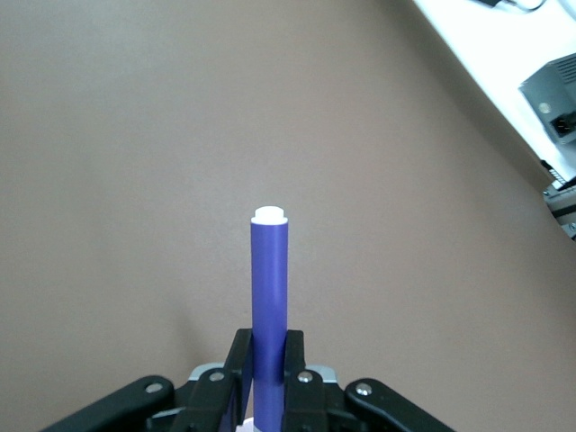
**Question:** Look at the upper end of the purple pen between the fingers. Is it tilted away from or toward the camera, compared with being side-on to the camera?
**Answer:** toward the camera

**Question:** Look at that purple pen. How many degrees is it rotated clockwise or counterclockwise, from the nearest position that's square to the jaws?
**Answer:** clockwise by 1°

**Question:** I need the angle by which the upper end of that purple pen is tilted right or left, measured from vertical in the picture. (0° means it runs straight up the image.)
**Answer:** 0°

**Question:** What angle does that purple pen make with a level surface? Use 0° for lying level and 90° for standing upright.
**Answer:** 23°

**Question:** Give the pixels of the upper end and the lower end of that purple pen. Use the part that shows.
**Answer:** (269, 206) and (269, 431)

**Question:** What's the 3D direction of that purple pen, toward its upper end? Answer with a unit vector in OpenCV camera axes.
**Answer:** (0.01, -1.00, -0.08)

